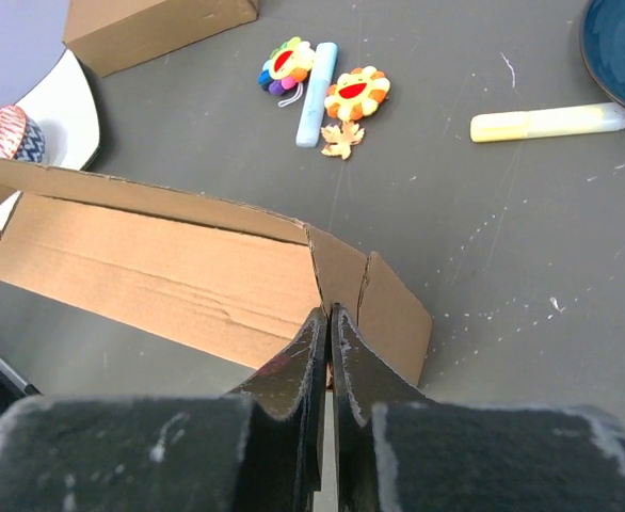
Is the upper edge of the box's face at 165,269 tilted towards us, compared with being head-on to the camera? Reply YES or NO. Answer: NO
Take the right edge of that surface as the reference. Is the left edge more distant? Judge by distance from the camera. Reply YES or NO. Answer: YES
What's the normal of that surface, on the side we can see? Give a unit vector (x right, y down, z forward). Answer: (-0.40, -0.30, -0.87)
